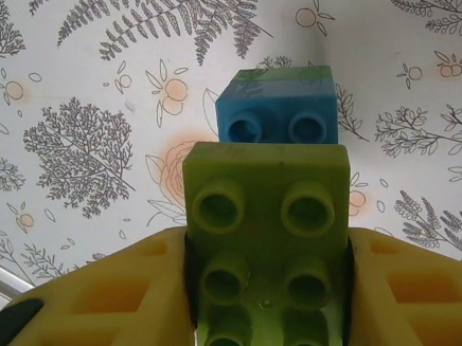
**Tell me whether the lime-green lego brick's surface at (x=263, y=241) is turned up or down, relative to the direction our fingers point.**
Up

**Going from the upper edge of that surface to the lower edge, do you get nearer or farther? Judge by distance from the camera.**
Farther

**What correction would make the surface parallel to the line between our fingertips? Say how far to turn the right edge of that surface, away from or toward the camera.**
Turn it away from the camera by 4°

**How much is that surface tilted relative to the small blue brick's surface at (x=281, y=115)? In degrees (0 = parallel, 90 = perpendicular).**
3°

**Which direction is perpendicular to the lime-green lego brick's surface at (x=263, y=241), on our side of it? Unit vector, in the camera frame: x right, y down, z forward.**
[-0.14, 0.39, -0.91]

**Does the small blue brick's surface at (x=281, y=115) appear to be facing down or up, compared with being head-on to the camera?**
Down

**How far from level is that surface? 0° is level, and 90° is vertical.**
3°

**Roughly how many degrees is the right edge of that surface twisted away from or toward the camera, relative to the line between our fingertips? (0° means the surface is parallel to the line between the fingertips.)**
Toward the camera by 7°

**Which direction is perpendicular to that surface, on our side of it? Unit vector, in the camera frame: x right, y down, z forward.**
[-0.19, 0.40, -0.90]

